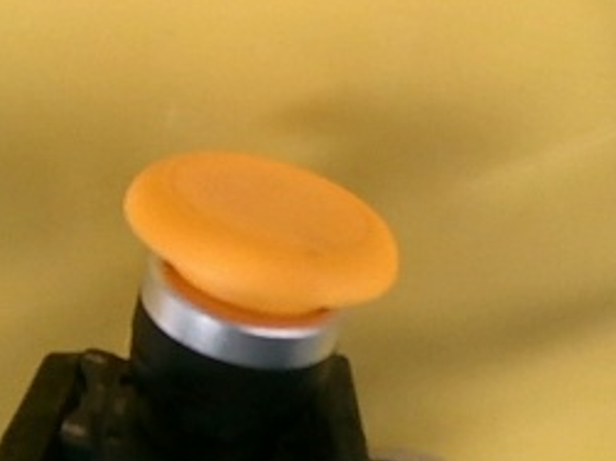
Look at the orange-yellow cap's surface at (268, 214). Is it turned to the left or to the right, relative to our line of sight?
To the right

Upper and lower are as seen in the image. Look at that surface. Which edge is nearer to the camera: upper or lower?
The lower edge

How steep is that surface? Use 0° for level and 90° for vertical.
83 degrees

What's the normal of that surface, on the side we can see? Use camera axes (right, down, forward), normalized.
x=0.24, y=-0.82, z=-0.52

